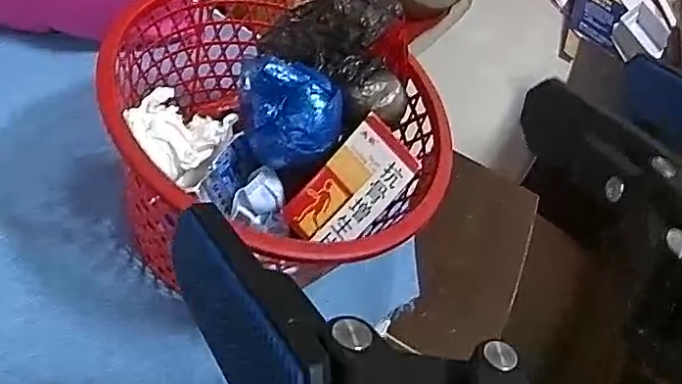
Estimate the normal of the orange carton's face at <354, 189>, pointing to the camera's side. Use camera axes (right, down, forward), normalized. x=-0.08, y=0.01, z=-1.00
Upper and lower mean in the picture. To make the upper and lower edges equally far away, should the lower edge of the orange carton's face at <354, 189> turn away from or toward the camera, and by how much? turn it toward the camera by 1 degree
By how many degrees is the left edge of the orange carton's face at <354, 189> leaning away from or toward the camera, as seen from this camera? away from the camera by 3 degrees
